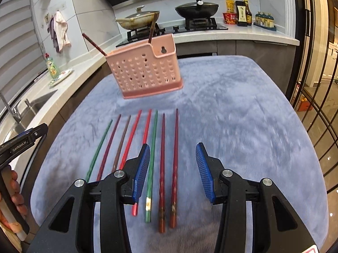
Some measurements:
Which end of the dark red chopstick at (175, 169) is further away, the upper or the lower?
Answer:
The upper end.
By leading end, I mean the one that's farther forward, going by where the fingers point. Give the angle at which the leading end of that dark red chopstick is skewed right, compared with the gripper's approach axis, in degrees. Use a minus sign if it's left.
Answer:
3
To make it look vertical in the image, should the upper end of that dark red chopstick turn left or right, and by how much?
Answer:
Turn it 2 deg left.
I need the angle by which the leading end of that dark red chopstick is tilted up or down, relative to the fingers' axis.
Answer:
28 deg up.
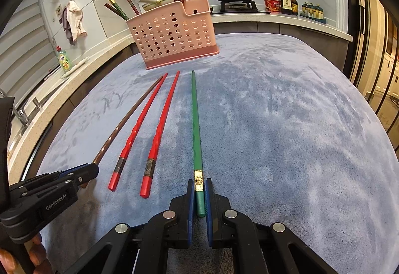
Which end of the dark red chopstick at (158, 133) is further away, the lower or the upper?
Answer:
The upper end.
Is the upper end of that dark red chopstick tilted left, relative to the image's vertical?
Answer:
No.
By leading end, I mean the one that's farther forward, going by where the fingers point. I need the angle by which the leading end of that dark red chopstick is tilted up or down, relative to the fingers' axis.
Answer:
37 deg up.
